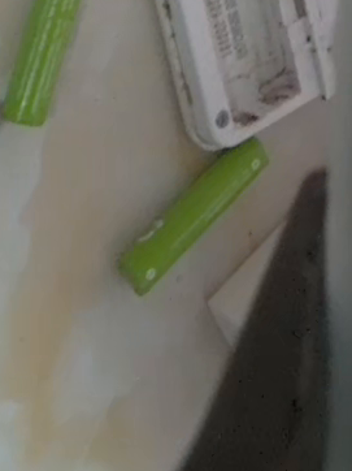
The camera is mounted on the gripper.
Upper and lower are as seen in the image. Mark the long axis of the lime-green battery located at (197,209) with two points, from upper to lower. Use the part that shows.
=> (261,143) and (127,281)
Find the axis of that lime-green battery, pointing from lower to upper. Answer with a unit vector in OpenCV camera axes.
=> [0.75, -0.65, 0.17]
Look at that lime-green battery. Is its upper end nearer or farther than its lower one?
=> farther
